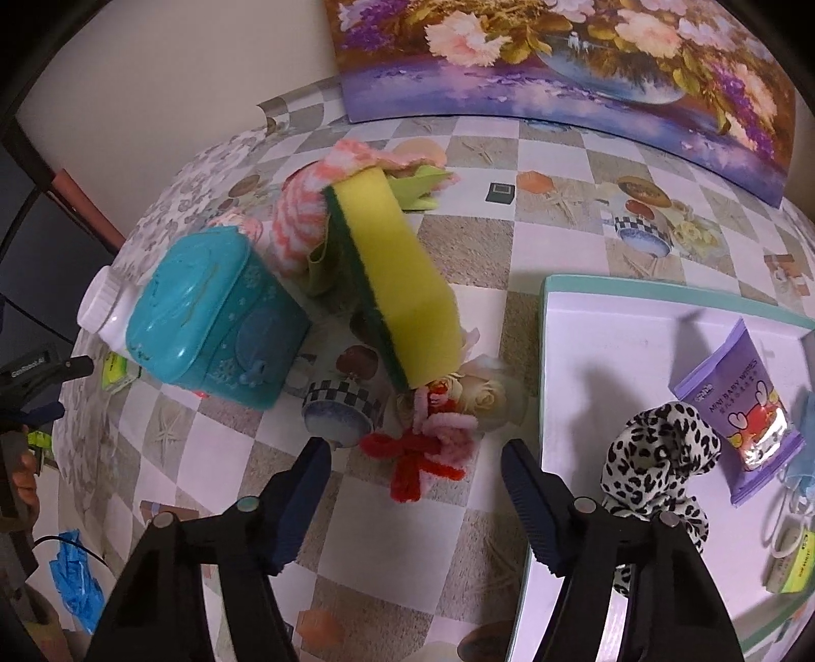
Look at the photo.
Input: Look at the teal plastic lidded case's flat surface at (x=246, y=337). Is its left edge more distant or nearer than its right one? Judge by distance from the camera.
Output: Nearer
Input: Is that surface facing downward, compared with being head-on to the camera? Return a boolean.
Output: True
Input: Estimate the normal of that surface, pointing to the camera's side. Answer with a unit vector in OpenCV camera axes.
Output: (0.93, 0.26, -0.27)
